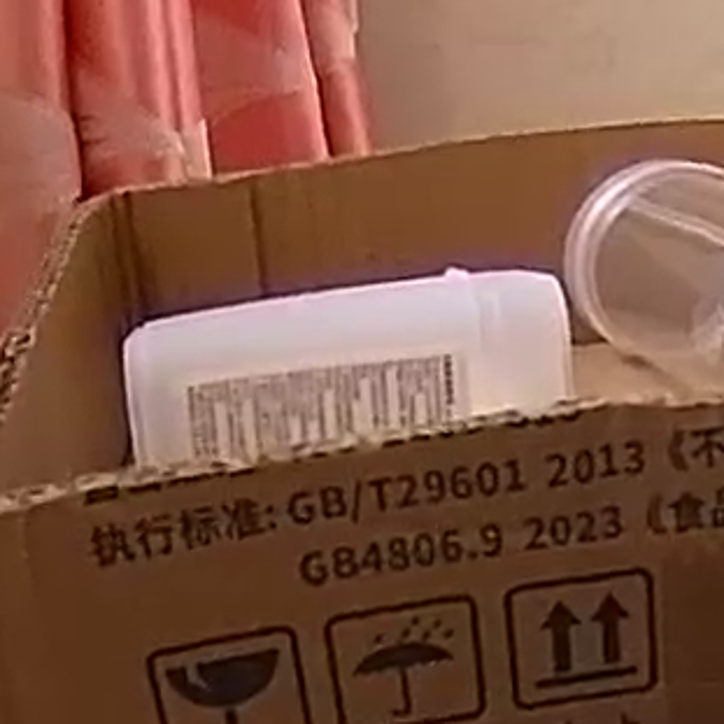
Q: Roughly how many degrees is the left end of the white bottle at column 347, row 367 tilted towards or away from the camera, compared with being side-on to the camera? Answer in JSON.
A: {"direction": "towards", "degrees": 4}
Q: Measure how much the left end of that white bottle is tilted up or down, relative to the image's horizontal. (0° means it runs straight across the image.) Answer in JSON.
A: {"direction": "down", "degrees": 11}
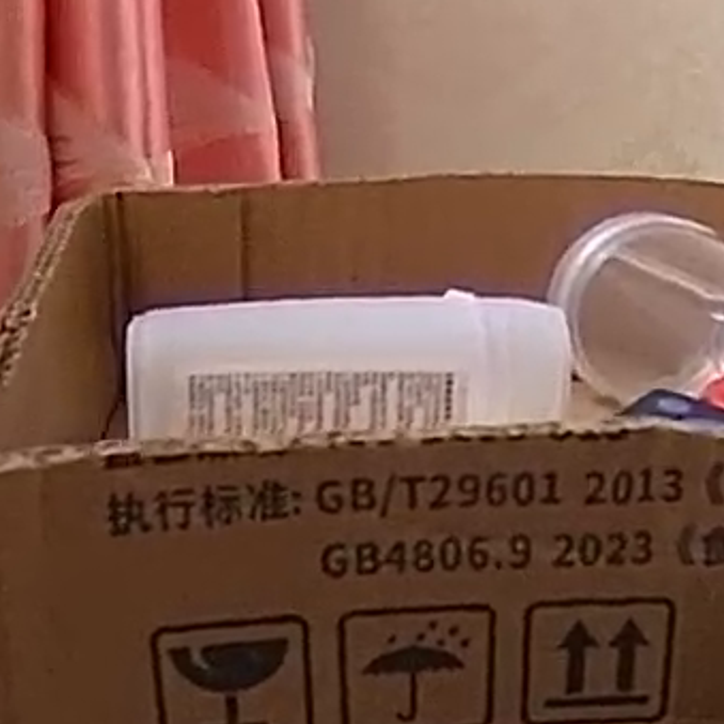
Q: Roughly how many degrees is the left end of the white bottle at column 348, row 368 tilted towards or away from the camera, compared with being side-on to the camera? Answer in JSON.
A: {"direction": "towards", "degrees": 5}
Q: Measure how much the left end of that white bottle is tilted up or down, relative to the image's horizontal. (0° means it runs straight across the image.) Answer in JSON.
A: {"direction": "down", "degrees": 4}
